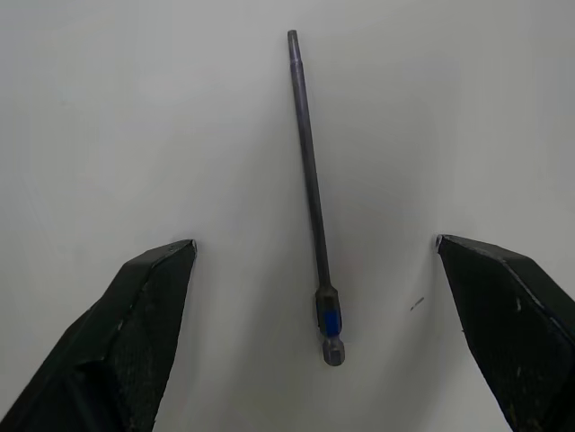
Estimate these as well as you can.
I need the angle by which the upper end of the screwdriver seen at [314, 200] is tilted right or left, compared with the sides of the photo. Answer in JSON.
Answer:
{"direction": "left", "degrees": 7}
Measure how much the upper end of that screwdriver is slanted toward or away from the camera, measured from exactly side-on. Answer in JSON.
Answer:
{"direction": "toward", "degrees": 5}
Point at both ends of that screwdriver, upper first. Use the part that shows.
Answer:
[291, 30] and [335, 365]
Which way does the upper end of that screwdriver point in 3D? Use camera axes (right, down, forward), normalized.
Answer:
[-0.14, -0.98, -0.11]
